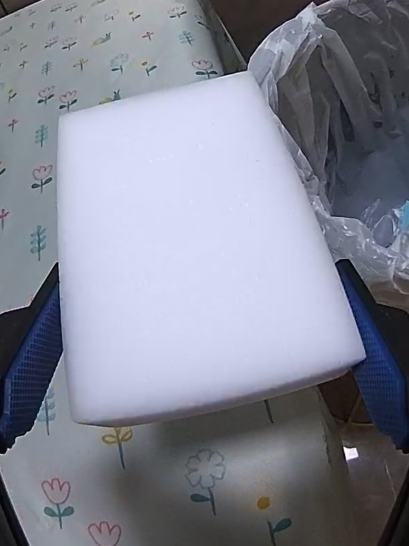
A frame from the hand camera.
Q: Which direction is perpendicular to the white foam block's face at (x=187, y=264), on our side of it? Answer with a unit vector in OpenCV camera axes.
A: x=-0.09, y=-0.40, z=-0.91
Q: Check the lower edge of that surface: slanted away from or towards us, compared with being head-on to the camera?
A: Towards
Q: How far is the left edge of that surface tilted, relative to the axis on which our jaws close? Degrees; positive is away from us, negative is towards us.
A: 6
